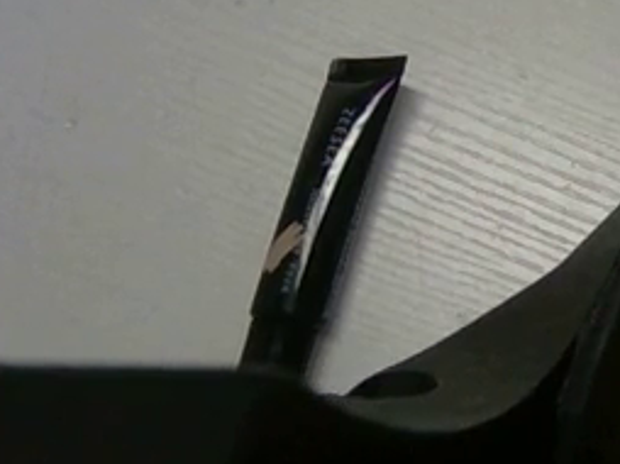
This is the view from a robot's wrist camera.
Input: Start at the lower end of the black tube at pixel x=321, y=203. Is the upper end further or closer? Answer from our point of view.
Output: Further
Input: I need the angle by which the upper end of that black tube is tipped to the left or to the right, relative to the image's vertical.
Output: To the right by 17°
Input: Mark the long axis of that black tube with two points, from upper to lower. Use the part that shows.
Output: x=369, y=47 and x=270, y=370
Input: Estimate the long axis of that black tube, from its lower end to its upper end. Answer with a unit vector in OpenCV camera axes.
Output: [0.25, -0.95, 0.19]
